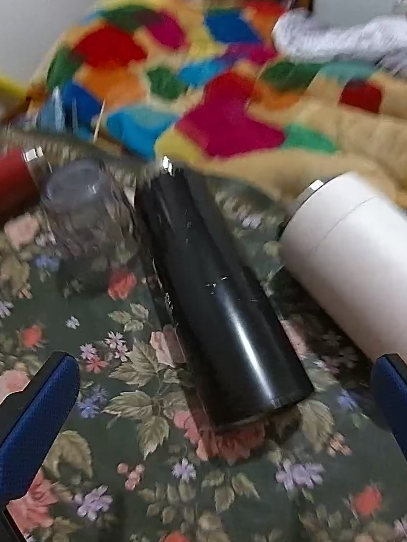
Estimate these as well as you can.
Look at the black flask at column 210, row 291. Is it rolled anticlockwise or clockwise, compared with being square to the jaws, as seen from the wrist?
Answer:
Anticlockwise.
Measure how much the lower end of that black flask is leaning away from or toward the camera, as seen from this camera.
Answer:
32° toward the camera.
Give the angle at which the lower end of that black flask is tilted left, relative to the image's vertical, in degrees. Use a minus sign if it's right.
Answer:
-24
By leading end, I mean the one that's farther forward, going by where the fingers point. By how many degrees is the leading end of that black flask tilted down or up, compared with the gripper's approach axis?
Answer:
41° up.
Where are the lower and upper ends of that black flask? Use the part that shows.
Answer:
column 267, row 416 and column 156, row 164
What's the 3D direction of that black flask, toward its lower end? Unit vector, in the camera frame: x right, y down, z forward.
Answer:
[0.35, 0.79, -0.51]
